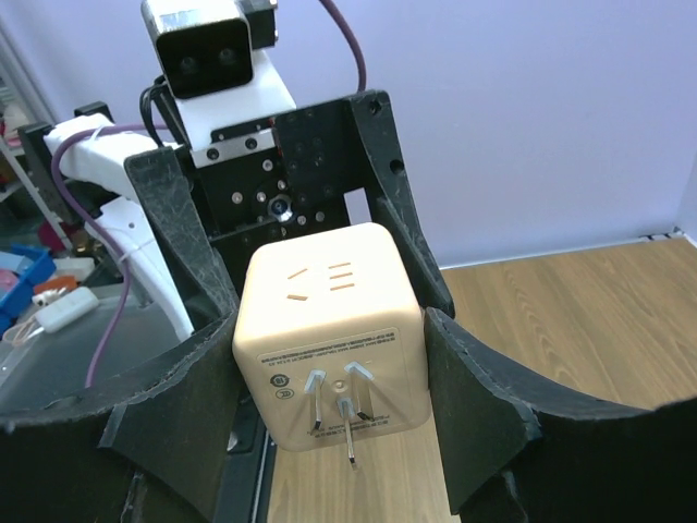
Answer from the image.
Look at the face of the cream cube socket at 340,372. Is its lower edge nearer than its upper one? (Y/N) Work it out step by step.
Normal (right, down, forward): [0.08, 0.43, -0.90]
Result: N
